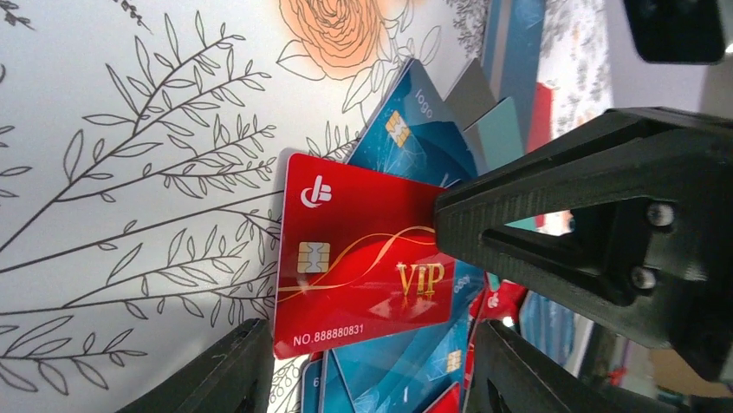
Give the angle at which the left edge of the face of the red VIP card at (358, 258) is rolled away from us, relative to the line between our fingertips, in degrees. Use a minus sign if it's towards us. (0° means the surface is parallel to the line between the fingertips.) -45
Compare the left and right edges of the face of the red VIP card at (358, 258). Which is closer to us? left
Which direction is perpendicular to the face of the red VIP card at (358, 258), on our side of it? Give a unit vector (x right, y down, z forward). [0.69, 0.02, -0.72]
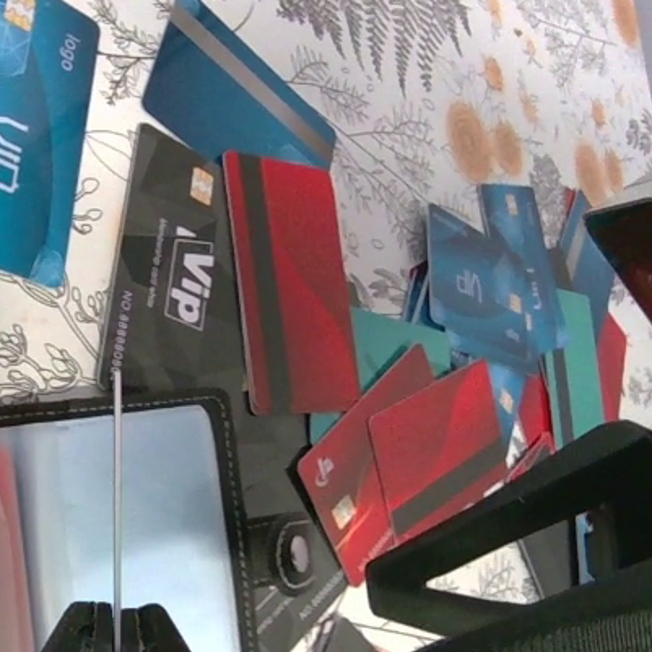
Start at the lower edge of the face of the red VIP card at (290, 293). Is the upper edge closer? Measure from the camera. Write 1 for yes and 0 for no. 0
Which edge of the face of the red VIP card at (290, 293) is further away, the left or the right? right
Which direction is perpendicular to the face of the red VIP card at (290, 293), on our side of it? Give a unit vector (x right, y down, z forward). [0.77, -0.18, -0.61]
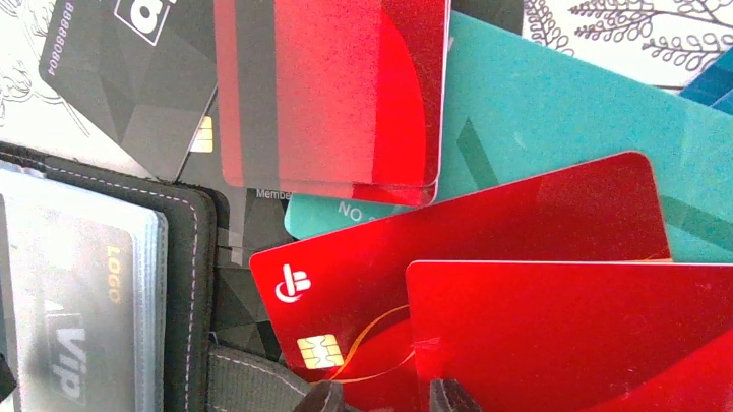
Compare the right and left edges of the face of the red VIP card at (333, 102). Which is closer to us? right
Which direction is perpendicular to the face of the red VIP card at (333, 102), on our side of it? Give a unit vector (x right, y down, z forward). [-0.41, 0.11, -0.90]
